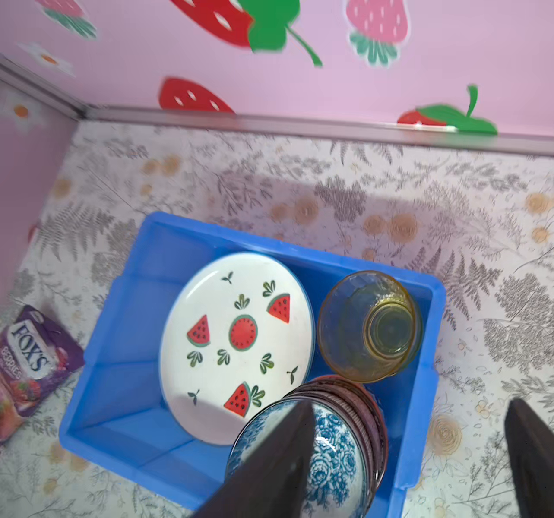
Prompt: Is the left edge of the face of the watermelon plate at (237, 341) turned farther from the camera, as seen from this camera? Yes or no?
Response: Yes

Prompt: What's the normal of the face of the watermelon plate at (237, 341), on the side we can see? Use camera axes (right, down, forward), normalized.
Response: [-0.56, -0.21, -0.80]

